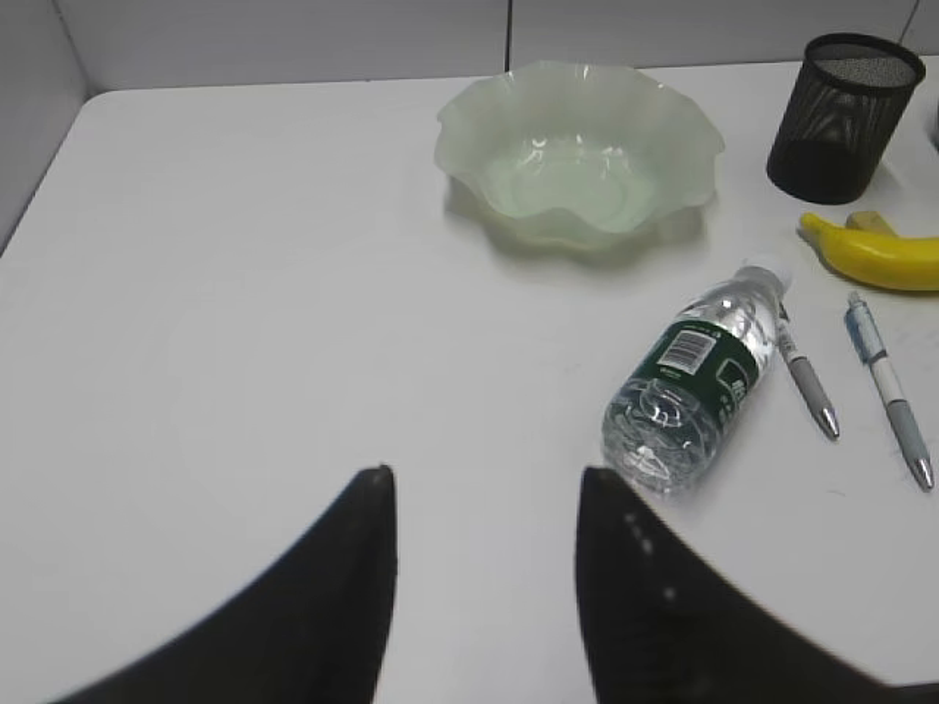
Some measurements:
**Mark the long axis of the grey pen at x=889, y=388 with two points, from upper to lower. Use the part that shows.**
x=848, y=294 and x=931, y=490

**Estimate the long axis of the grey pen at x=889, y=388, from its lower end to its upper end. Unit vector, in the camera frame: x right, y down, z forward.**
[0.04, -0.77, 0.63]

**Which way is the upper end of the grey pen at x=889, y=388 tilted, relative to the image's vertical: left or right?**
left

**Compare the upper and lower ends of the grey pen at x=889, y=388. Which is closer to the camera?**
lower

